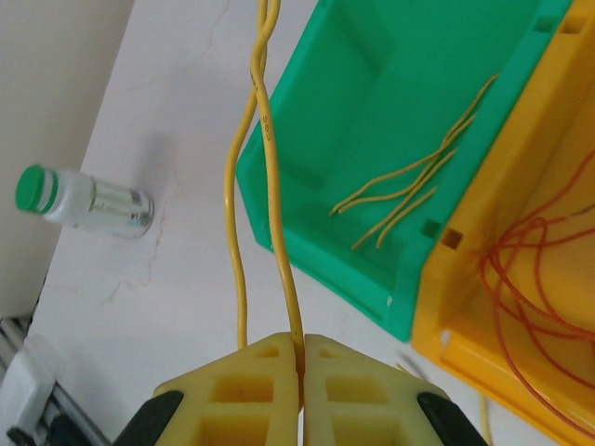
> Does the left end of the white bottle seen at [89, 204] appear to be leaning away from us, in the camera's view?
no
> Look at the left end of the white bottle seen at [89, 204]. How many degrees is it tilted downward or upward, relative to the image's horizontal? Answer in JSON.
{"direction": "up", "degrees": 15}
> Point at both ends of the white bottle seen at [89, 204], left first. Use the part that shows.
[17, 184] and [151, 221]
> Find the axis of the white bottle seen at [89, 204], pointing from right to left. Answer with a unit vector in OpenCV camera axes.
[-0.56, -0.24, -0.80]
